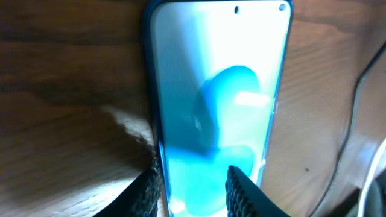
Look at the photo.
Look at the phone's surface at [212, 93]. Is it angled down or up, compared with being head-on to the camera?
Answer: down
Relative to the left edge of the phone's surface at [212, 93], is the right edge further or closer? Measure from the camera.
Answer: further
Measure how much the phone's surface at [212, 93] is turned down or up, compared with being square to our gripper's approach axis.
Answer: down by 1 degree
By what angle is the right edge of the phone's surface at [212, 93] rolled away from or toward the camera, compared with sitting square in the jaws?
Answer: away by 30 degrees
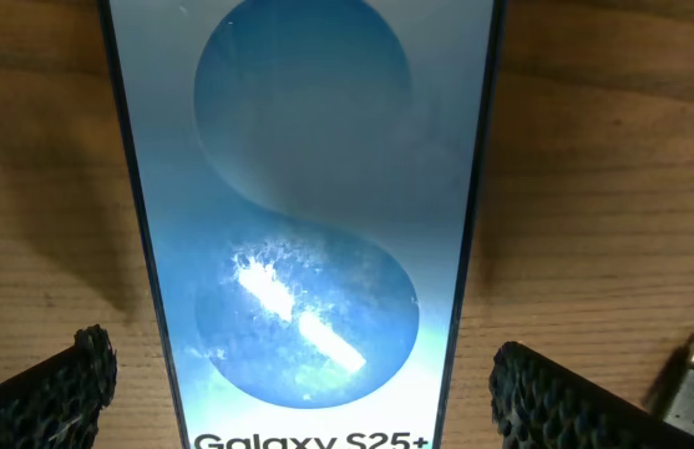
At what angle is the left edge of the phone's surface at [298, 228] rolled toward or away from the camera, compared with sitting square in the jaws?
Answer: toward by 1 degree
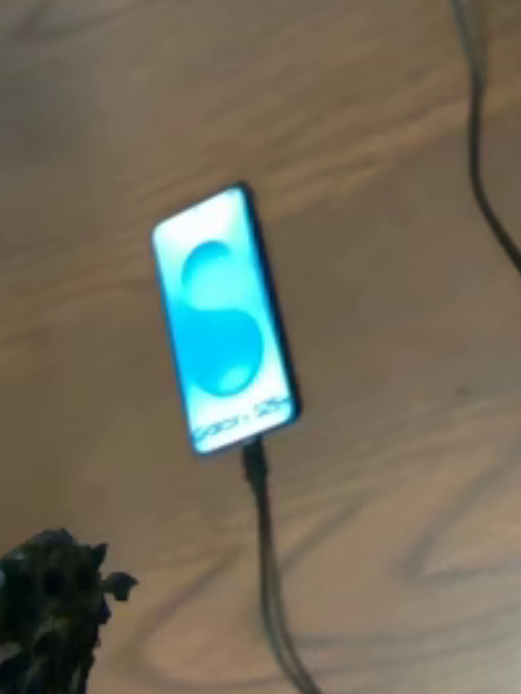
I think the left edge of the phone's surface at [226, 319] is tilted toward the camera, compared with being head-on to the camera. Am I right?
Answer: no
